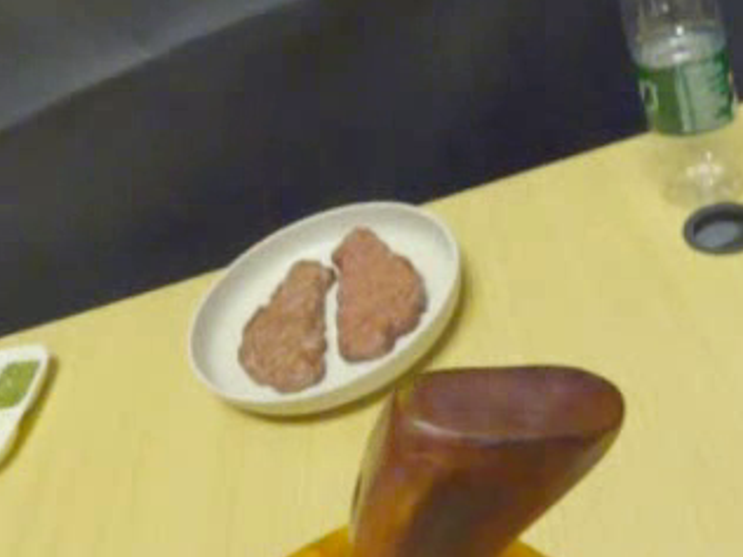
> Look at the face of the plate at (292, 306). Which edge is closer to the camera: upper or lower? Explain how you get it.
Normal (right, down, forward): [-0.41, -0.70, -0.59]
Result: lower
